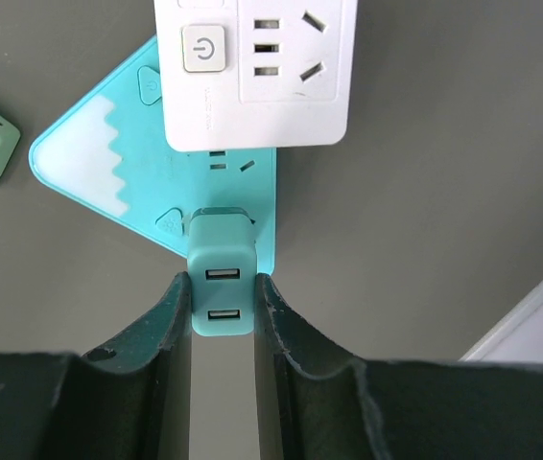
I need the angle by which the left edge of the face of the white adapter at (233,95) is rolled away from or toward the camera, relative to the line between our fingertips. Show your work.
Normal (right, down, forward): (0.22, 0.39, -0.89)
Line between the fingertips: (0.99, 0.01, 0.11)
Result: 7 deg toward the camera
